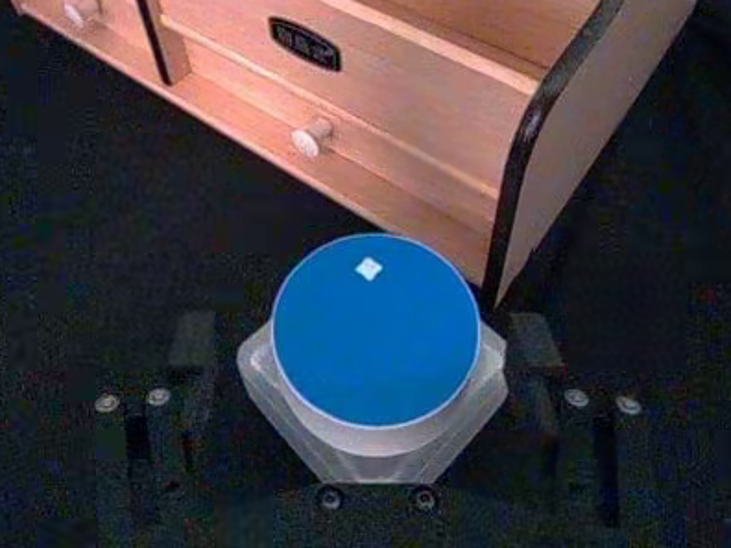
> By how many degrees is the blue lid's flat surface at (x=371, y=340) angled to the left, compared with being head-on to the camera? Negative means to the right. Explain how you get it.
Normal (right, down, forward): x=-0.05, y=-0.48, z=-0.87
Result: 2
